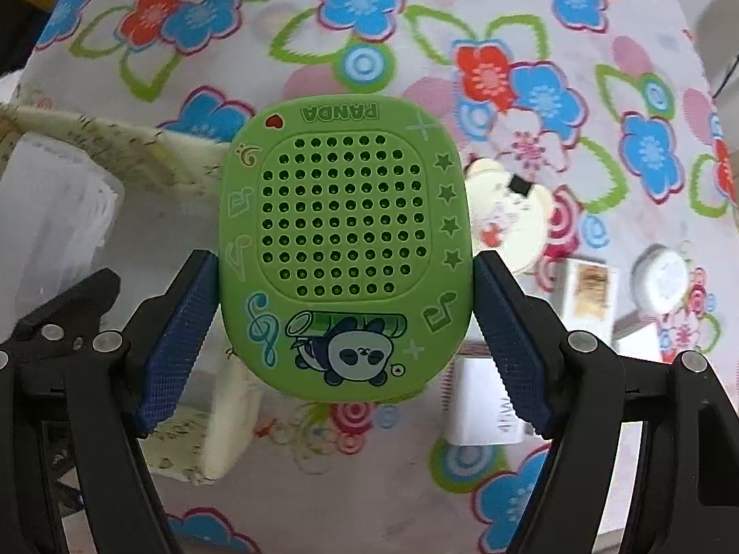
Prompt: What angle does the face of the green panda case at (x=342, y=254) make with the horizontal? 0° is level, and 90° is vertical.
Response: 6°

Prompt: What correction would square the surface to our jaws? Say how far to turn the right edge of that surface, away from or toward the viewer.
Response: turn it away from the viewer by 2°

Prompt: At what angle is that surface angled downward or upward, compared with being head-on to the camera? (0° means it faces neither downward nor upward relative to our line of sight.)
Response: up by 3°

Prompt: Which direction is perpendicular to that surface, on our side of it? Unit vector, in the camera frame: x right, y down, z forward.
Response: (0.03, 0.00, -1.00)

